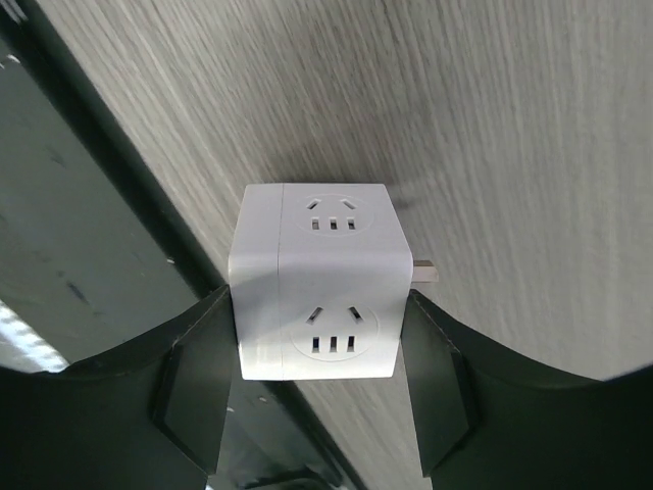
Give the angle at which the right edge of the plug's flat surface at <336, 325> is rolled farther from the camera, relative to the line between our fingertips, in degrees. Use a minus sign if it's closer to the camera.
4
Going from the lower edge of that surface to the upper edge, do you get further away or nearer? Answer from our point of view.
Nearer.
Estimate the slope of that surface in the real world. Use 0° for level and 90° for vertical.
5 degrees.
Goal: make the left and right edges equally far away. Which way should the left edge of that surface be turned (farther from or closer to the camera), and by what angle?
Turn it farther from the camera by 7 degrees.
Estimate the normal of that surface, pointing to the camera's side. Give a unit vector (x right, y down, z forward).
(0.07, 0.51, -0.86)
